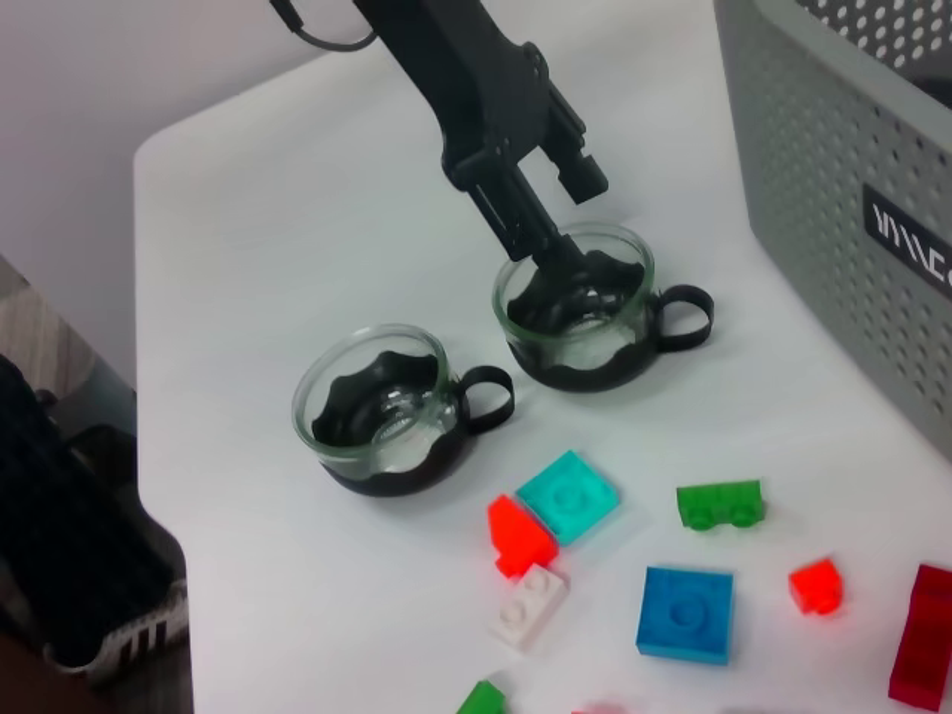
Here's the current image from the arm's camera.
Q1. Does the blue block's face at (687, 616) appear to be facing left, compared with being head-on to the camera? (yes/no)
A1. Yes.

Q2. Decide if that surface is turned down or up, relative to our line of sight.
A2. Up.

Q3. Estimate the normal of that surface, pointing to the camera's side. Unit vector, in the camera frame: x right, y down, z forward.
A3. [-0.31, -0.65, -0.70]

